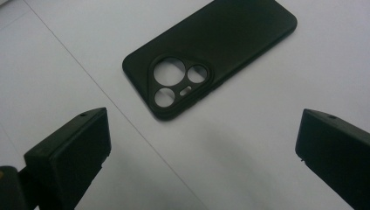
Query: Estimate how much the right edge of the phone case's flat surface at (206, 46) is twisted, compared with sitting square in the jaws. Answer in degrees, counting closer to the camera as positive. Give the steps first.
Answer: Normal (right, down, forward): x=-0.07, y=-0.33, z=-0.94
Line between the fingertips: x=1.00, y=0.01, z=0.01
Result: 4
